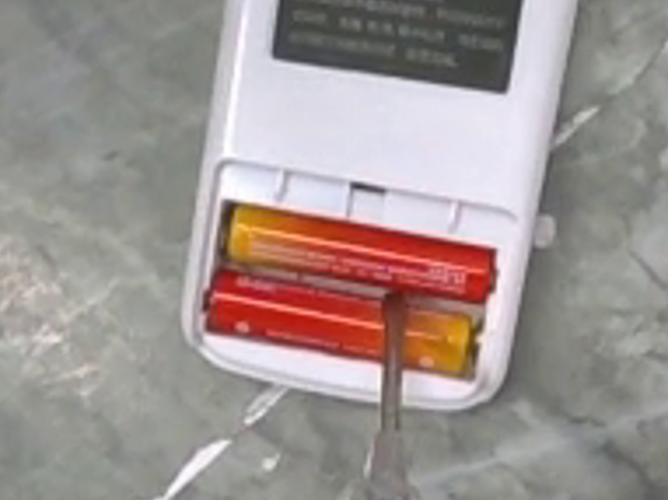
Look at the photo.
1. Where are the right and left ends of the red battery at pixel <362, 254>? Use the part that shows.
<495, 278> and <228, 231>
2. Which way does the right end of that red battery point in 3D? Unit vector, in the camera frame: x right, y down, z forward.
x=0.98, y=0.17, z=-0.08
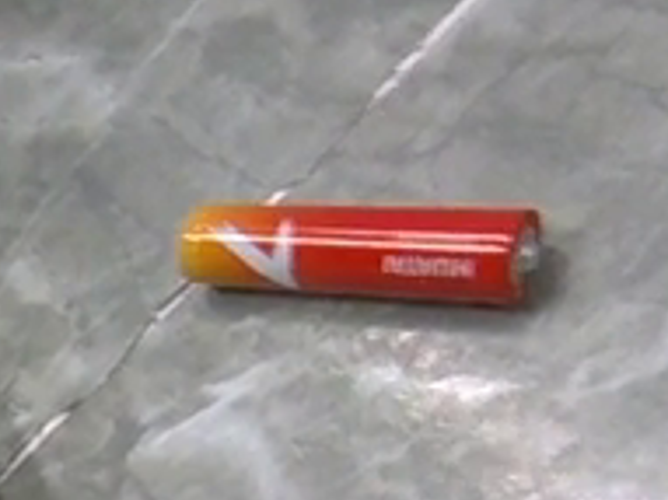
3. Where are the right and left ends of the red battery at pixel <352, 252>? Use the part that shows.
<539, 260> and <179, 244>
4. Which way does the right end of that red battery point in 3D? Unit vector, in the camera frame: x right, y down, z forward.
x=0.89, y=0.09, z=-0.44
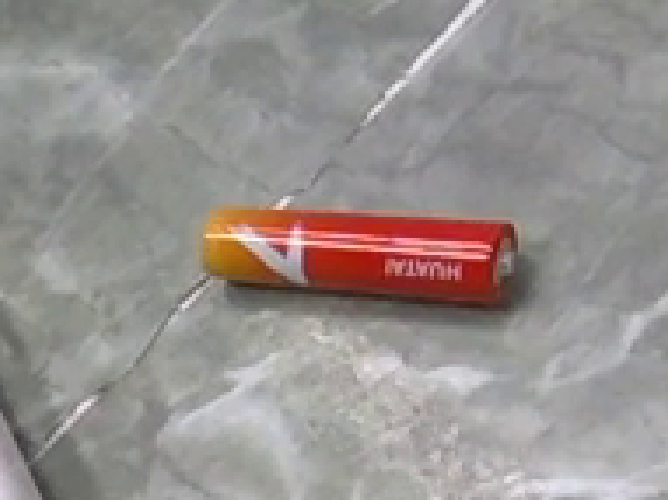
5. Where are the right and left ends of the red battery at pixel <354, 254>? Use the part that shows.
<516, 265> and <200, 244>
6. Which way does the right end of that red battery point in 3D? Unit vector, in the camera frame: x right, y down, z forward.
x=0.91, y=0.09, z=-0.40
